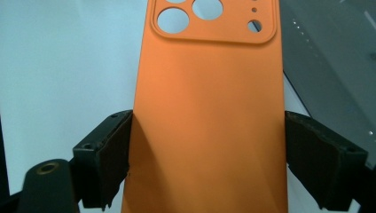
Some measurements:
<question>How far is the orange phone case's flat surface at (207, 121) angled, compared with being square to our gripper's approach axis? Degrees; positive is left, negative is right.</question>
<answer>2</answer>
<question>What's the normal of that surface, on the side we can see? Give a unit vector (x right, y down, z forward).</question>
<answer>x=-0.02, y=-0.19, z=-0.98</answer>
